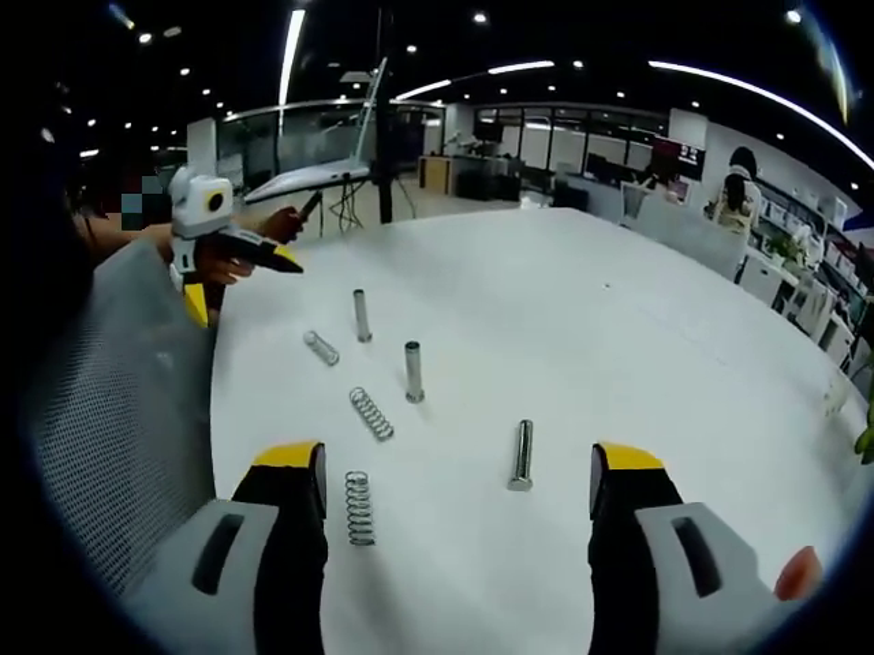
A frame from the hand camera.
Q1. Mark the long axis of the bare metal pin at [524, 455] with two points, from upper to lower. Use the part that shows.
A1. [526, 419] and [520, 491]

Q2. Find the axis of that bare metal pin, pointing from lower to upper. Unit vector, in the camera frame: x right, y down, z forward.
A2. [0.26, -0.52, 0.81]

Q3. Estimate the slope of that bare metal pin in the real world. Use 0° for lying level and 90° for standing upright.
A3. 2 deg

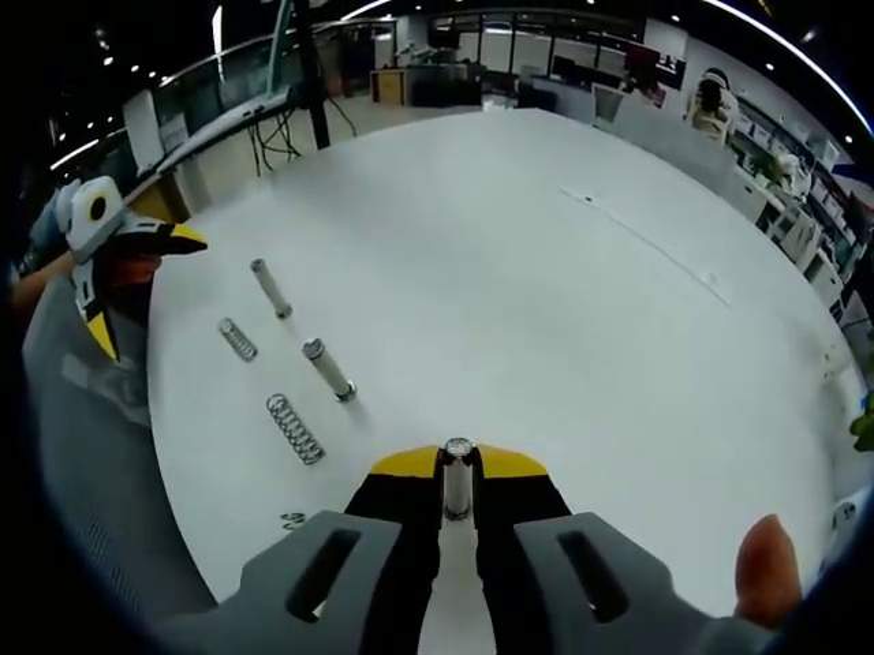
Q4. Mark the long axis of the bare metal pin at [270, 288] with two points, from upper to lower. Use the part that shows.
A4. [254, 259] and [287, 316]

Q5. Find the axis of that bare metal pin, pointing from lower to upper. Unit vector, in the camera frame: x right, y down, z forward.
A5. [0.00, -0.57, -0.82]

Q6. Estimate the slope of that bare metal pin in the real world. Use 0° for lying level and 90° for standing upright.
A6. 88 deg

